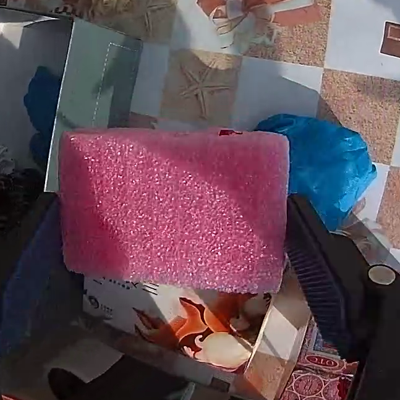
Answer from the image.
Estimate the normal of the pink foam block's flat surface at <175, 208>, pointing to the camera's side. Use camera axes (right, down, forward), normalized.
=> x=-0.12, y=0.26, z=-0.96
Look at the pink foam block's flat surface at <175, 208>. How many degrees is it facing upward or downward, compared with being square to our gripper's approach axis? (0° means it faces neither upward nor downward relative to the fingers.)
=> 15 degrees up.
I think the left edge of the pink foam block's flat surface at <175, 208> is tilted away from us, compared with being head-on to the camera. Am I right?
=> Yes.
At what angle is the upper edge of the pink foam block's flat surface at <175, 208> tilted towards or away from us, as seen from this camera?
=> 16 degrees towards.
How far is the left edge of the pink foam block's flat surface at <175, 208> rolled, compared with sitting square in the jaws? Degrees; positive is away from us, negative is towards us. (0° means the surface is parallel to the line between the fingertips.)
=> 11
